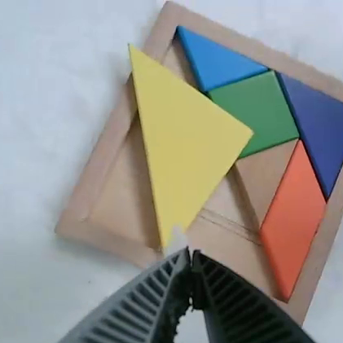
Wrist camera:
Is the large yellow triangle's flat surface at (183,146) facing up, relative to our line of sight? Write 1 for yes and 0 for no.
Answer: 1
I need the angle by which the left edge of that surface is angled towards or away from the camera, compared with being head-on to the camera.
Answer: Towards by 4°.
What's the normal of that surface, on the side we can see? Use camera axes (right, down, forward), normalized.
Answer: (0.04, -0.14, -0.99)
